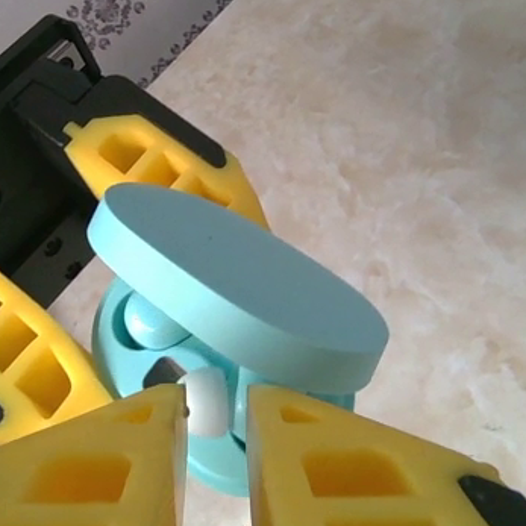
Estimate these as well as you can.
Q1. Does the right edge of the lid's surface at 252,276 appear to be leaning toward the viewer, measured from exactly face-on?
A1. no

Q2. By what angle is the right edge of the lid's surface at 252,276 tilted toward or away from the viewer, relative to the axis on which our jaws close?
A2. 25° away

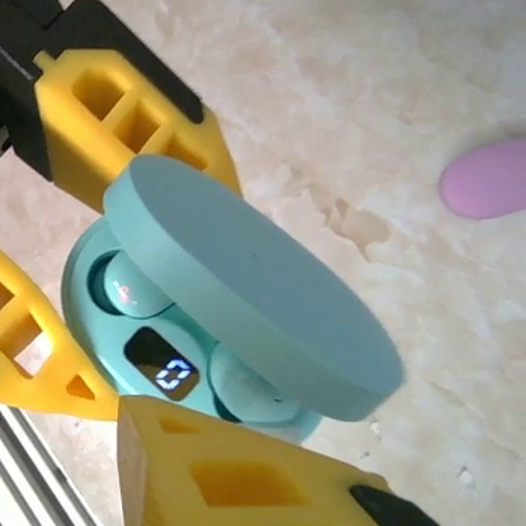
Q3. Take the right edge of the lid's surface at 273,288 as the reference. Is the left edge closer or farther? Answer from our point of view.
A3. closer

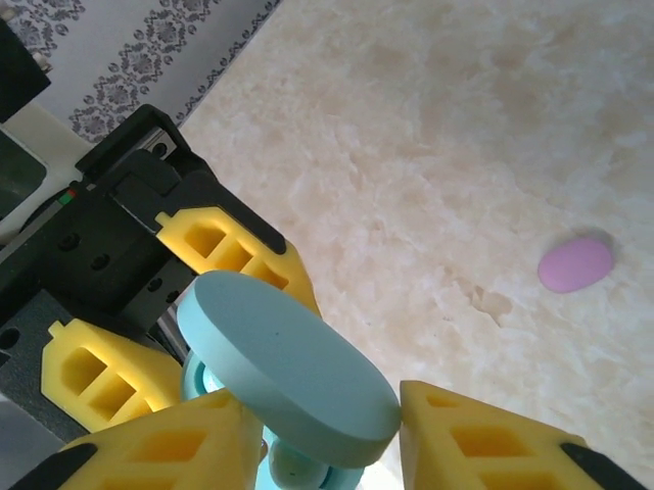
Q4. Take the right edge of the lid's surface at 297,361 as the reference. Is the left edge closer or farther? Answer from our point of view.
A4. closer

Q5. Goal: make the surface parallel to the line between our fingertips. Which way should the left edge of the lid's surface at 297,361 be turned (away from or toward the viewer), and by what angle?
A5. turn it 32° away from the viewer

